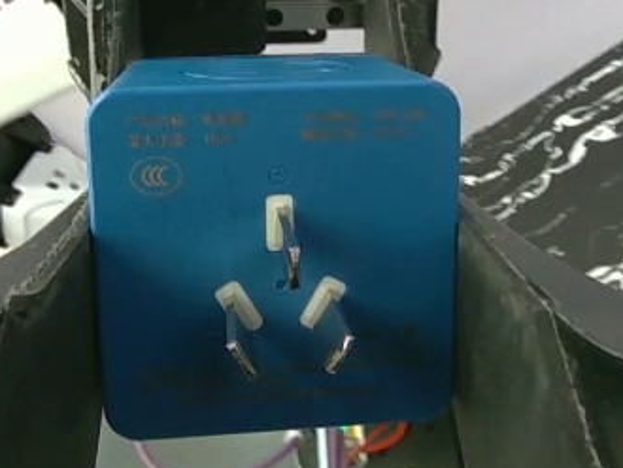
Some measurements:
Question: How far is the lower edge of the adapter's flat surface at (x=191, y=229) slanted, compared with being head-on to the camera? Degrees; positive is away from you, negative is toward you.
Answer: 13

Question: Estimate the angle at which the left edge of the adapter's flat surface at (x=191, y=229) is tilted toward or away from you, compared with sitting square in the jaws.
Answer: toward by 7 deg

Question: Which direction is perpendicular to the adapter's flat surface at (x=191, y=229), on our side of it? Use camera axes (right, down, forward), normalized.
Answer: x=0.14, y=0.24, z=-0.96

